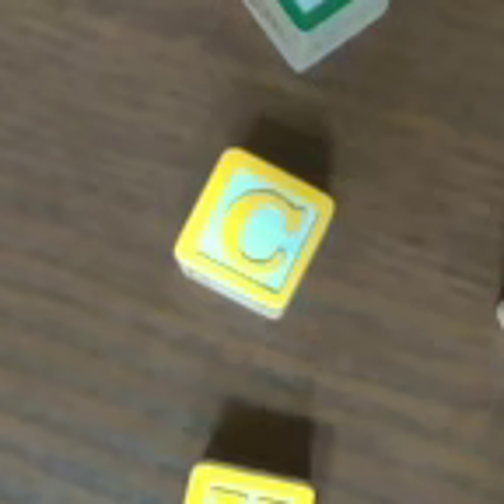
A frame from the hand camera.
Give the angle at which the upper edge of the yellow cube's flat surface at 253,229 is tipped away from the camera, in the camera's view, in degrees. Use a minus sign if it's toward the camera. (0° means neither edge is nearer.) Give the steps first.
Normal (right, down, forward): [0.00, -0.10, -1.00]
Result: 7
